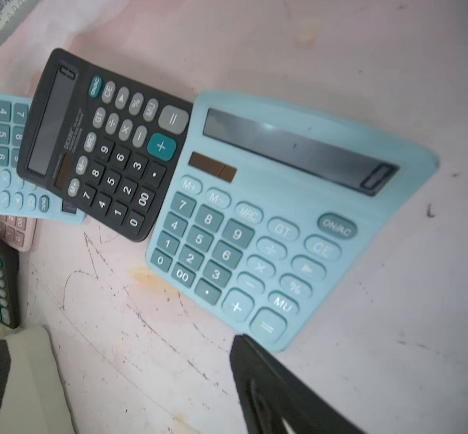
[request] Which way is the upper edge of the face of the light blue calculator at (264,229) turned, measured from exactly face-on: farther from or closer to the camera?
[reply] closer
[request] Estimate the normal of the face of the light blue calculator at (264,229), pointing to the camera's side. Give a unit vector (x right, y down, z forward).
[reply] x=-0.20, y=0.22, z=-0.96
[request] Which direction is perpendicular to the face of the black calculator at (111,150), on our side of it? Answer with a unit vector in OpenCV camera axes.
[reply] x=0.07, y=0.12, z=-0.99
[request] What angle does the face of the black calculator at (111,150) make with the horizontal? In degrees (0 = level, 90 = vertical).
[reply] 12°
